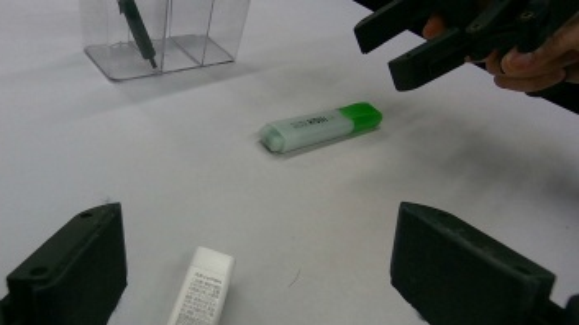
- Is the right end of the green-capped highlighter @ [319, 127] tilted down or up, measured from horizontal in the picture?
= up
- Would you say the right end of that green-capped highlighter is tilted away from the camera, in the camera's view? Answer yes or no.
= yes
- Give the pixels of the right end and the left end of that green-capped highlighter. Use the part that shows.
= [381, 113] and [261, 141]
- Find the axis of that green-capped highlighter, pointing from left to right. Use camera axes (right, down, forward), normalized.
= x=0.73, y=-0.20, z=0.66
